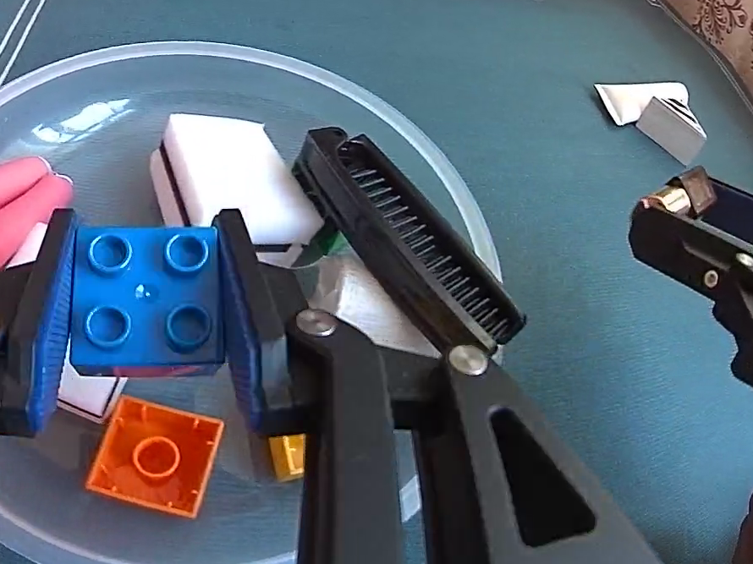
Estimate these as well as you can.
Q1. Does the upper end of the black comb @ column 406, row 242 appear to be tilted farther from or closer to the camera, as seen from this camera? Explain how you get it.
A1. Ends: upper column 307, row 133; lower column 498, row 352
Axis, lower to upper (right, down, forward): [-0.61, -0.75, 0.26]
Result: farther

